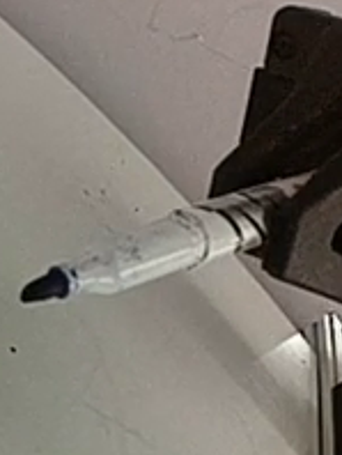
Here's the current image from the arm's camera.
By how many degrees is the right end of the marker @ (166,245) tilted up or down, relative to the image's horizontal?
22 degrees up
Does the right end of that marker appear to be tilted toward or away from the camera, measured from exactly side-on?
Away
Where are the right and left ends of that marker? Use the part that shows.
(310,188) and (23,304)
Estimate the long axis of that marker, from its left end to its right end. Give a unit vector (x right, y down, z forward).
[0.65, -0.25, 0.72]
